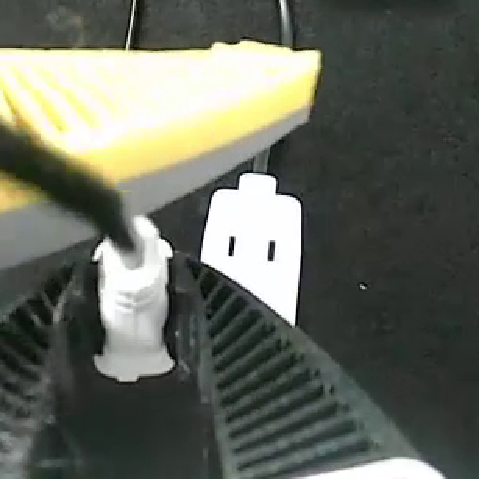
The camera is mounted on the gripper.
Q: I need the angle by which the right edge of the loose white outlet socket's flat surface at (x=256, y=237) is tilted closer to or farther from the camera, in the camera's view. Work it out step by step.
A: Normal (right, down, forward): x=0.03, y=-0.30, z=-0.95
Result: Farther by 3°.
